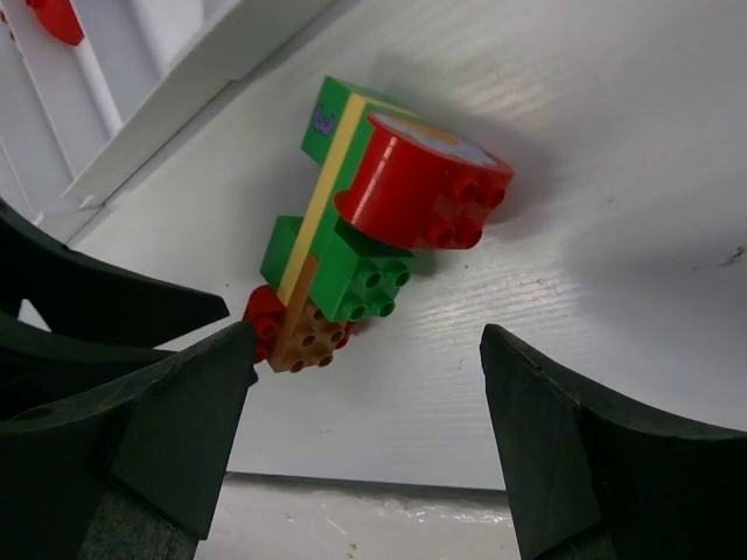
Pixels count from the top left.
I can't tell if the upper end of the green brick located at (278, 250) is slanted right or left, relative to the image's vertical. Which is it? Right
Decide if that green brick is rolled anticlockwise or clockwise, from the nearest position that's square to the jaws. Clockwise
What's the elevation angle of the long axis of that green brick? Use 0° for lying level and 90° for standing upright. 8°
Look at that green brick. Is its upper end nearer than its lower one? Yes
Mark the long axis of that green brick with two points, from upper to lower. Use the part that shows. (291, 213) and (266, 287)
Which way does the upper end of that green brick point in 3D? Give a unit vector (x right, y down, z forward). x=0.37, y=-0.84, z=-0.39
